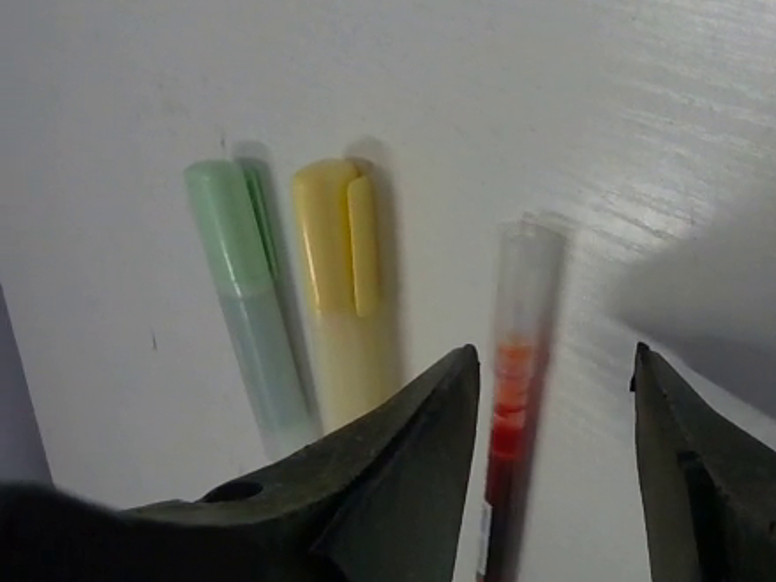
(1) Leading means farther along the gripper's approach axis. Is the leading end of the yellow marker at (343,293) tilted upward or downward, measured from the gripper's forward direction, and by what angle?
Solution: up by 69 deg
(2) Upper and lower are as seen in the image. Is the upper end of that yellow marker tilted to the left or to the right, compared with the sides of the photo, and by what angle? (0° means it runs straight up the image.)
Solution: left by 6 deg
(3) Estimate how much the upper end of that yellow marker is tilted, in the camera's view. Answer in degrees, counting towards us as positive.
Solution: 31
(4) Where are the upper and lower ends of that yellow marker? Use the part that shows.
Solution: (329,160) and (358,426)
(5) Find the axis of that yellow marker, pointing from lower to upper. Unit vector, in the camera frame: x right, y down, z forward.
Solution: x=-0.06, y=-0.86, z=-0.50
